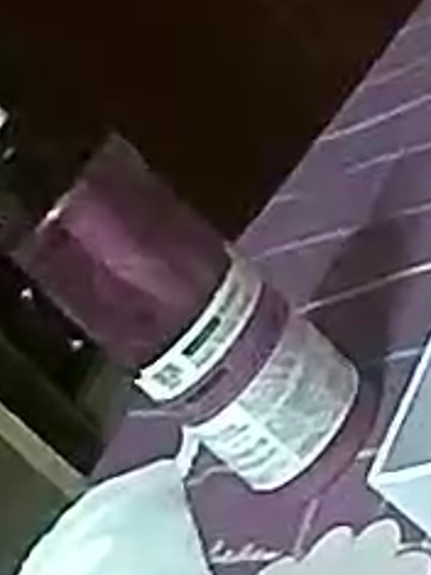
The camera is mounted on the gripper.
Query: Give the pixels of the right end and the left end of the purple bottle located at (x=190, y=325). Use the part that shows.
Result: (x=327, y=451) and (x=57, y=195)
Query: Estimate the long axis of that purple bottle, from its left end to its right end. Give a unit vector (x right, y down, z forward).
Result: (0.72, 0.66, 0.22)
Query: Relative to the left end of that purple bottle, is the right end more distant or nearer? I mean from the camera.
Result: More distant.
